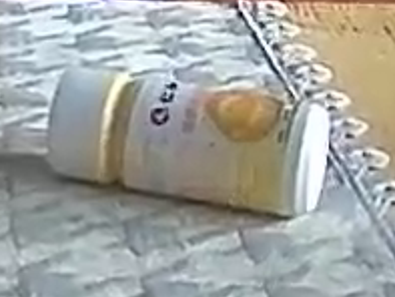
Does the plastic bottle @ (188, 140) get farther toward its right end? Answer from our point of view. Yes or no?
No
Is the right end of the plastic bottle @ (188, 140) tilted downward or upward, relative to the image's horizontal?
Down
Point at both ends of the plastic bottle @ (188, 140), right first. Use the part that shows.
(328, 162) and (48, 118)
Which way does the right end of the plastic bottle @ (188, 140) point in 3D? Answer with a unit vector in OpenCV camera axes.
[0.96, 0.15, -0.22]
